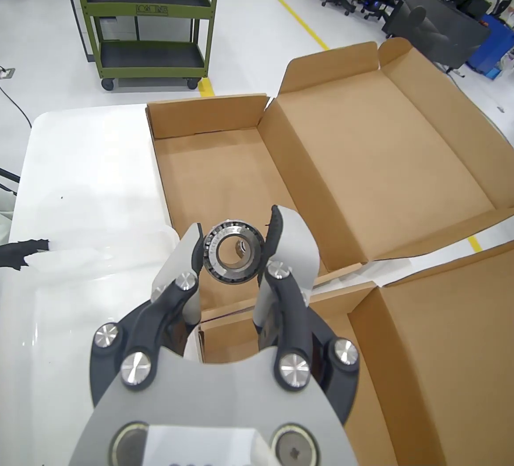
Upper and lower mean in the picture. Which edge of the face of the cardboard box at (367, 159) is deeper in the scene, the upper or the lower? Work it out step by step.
Normal (right, down, forward): [-0.03, -0.30, -0.95]
Result: Upper.
